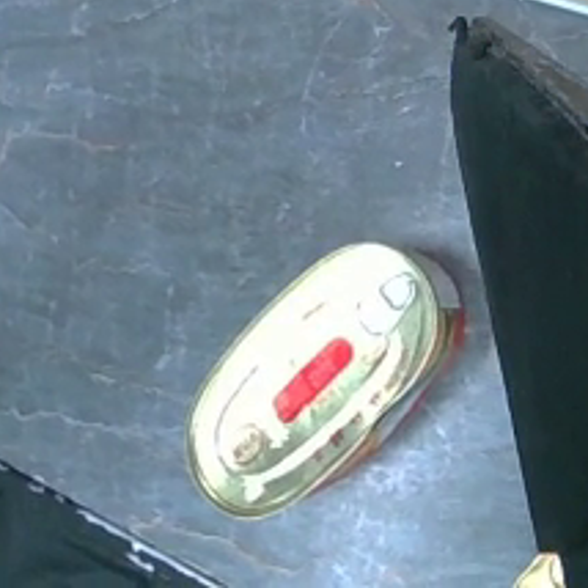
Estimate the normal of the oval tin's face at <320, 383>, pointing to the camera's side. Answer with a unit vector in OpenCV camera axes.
(-0.42, 0.05, -0.91)

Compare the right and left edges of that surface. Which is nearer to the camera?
right

